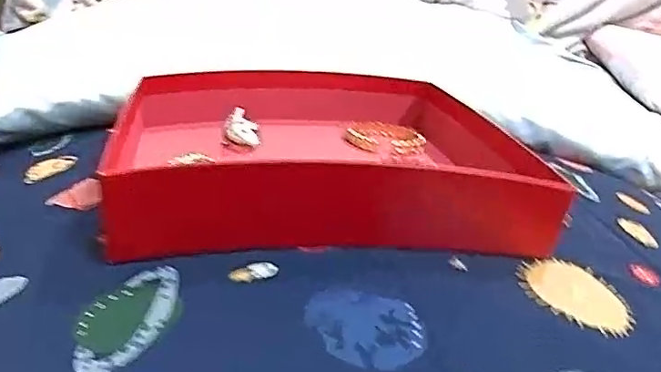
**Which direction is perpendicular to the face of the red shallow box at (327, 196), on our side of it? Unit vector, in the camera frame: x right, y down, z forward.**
[0.20, 0.41, -0.89]

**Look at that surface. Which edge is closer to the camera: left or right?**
left

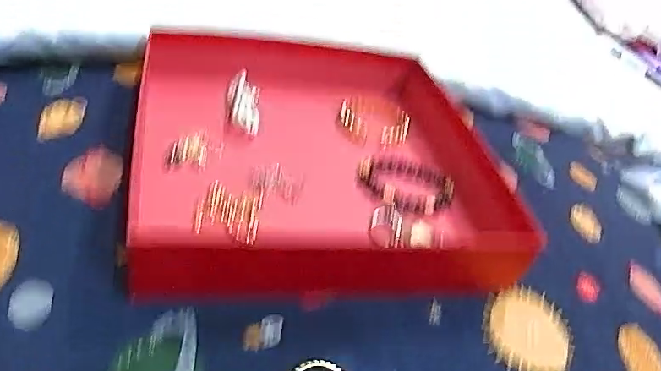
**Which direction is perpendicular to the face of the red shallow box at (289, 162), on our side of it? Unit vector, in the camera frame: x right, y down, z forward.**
[0.25, -0.74, -0.62]

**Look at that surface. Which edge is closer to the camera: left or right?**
left

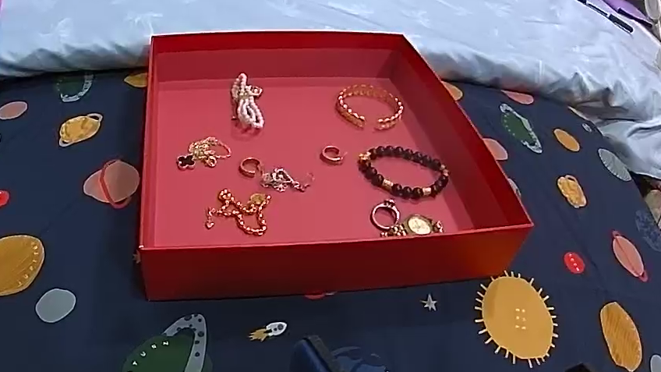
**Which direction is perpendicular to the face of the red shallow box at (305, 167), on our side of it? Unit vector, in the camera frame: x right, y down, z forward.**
[0.18, -0.71, -0.68]

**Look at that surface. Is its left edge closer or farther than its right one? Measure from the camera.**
closer

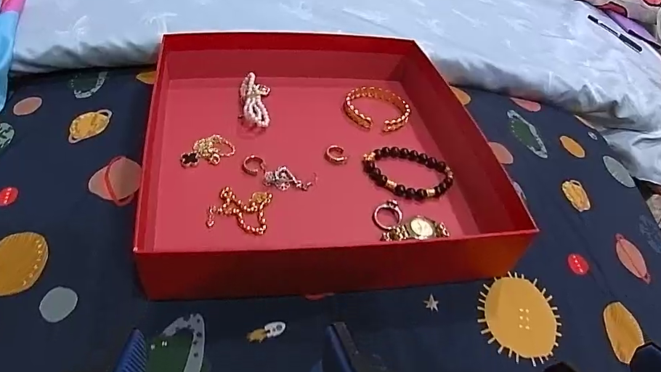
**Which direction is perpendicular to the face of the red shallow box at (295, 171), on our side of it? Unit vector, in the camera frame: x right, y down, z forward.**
[0.17, -0.69, -0.70]

